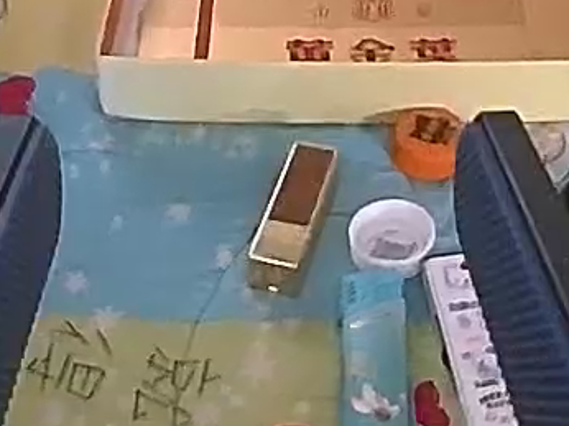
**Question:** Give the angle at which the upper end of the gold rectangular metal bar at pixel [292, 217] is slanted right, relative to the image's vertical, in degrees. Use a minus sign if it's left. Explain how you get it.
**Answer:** Ends: upper [319, 144]; lower [264, 291]
Result: 21

